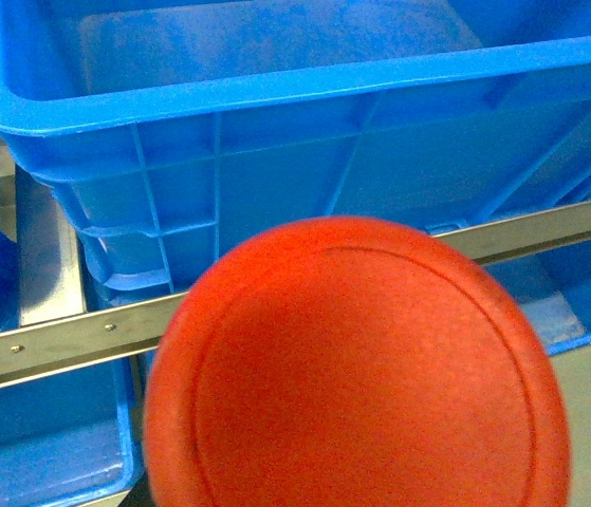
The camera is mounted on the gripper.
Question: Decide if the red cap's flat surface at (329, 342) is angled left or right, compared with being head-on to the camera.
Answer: Right.

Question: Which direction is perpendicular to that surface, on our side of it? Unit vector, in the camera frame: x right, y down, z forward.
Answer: x=0.17, y=-0.23, z=-0.96

